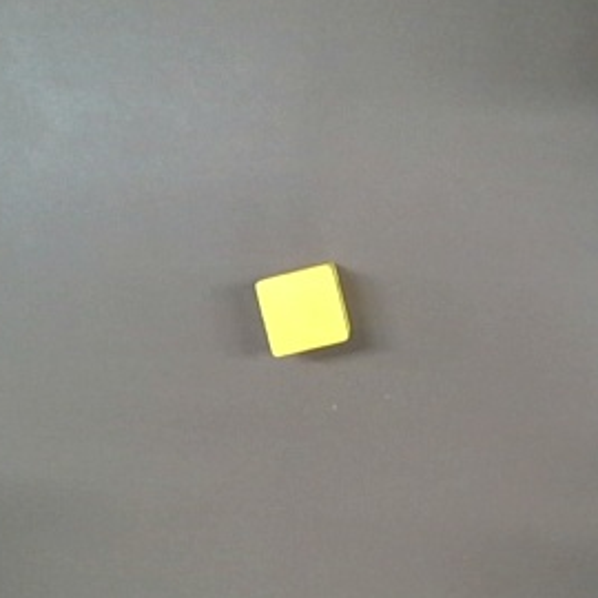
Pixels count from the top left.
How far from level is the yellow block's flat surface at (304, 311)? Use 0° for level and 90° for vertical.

3 degrees

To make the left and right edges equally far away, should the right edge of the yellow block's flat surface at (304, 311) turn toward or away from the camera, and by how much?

Turn it away from the camera by 5 degrees

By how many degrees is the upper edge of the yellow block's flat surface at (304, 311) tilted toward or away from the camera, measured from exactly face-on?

Toward by 3 degrees

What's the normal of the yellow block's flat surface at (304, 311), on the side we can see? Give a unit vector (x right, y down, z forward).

[-0.10, 0.03, -0.99]

